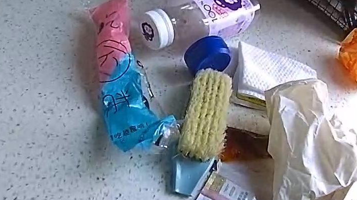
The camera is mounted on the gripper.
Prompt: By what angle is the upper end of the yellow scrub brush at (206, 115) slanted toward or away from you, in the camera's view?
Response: Away from me by 38 degrees

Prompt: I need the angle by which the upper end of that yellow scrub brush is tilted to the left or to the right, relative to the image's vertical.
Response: To the right by 10 degrees

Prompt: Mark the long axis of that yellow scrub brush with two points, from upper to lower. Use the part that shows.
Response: (213, 69) and (198, 160)

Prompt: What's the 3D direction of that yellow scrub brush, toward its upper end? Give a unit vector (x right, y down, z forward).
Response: [0.19, -0.76, 0.62]

